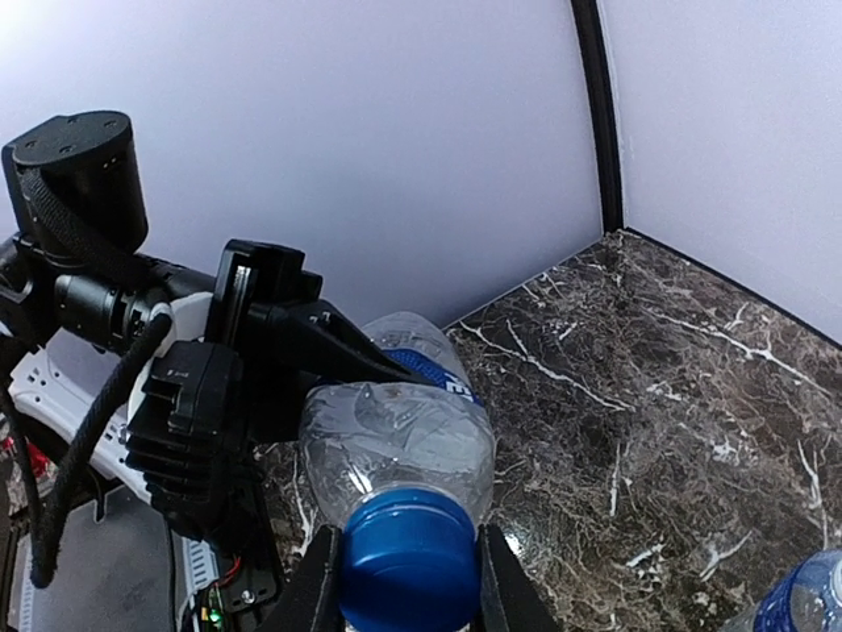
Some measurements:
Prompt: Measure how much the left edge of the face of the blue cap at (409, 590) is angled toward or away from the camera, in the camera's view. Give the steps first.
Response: Normal (right, down, forward): (0.01, 0.09, -1.00)
Result: 1 deg away

